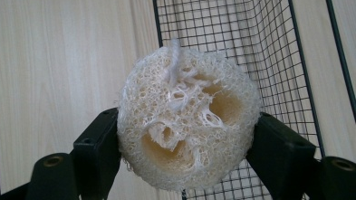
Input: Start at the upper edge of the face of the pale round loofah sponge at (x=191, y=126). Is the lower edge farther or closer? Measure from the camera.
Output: farther
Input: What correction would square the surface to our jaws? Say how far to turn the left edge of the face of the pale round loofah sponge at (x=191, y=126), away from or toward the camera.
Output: turn it 4 degrees away from the camera
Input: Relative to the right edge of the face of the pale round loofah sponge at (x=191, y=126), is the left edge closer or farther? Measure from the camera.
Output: closer
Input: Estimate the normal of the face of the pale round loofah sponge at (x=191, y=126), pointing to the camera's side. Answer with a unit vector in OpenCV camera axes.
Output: (0.15, 0.11, -0.98)
